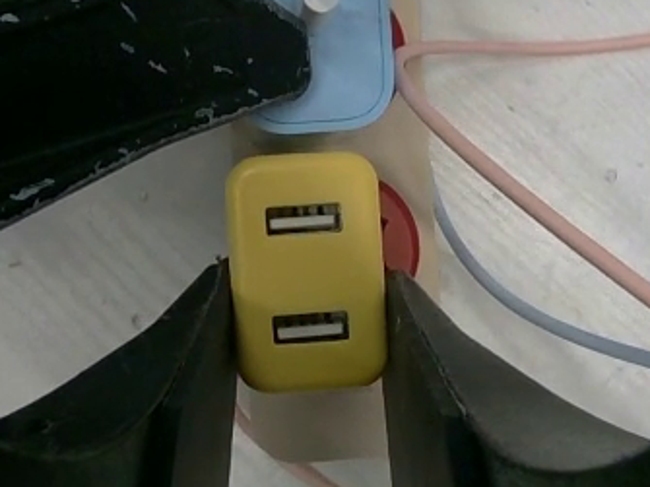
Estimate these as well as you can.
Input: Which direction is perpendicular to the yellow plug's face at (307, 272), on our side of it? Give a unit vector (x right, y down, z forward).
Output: [0.04, 0.11, -0.99]
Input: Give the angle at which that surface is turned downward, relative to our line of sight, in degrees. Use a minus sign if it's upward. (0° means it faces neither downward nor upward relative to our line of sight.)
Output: 8
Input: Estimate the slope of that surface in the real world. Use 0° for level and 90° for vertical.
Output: 4 degrees
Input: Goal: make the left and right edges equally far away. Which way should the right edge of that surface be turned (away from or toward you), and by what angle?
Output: turn it toward me by 1 degree
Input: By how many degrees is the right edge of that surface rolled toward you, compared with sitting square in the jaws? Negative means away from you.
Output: -2
